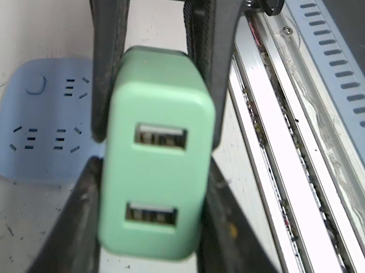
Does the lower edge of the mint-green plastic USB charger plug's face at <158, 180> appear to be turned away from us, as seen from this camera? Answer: Yes
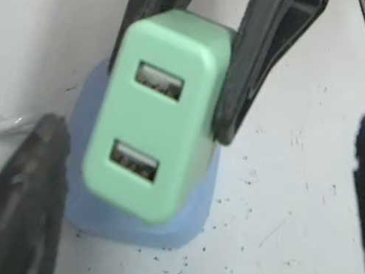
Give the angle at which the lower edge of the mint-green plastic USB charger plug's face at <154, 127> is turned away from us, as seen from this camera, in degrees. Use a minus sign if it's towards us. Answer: 18
